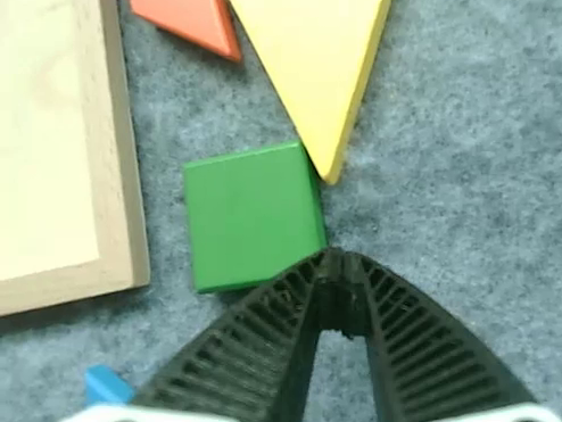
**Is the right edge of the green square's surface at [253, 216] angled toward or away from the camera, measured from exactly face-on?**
Toward.

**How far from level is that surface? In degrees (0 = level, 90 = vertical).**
2°.

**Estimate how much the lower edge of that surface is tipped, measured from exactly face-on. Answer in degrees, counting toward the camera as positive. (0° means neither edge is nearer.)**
4

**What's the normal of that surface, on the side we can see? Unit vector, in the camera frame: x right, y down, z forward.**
[-0.37, -0.08, -0.93]

